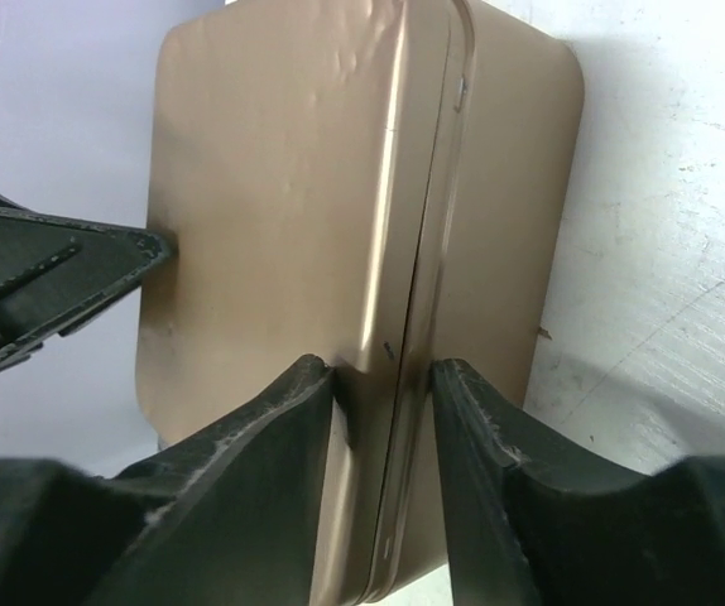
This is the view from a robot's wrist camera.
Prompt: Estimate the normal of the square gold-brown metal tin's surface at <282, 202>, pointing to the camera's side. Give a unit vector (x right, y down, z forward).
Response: (-0.80, 0.02, -0.60)

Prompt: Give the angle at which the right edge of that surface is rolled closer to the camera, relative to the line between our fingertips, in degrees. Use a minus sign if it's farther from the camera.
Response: 50

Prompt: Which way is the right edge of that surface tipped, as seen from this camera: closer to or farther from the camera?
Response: Closer to the camera.

